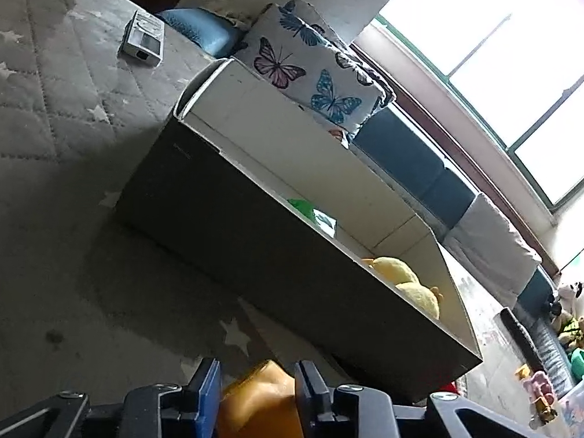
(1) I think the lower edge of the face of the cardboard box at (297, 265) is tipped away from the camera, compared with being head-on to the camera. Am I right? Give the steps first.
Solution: Normal (right, down, forward): (-0.05, 0.55, -0.83)
Result: Yep
